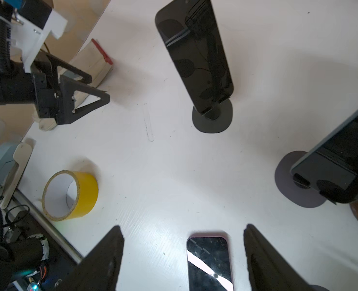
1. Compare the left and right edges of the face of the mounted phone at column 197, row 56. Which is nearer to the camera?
left
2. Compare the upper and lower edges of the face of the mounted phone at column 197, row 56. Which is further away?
lower
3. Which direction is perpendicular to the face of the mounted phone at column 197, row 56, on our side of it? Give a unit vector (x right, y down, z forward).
(0.23, 0.60, -0.76)
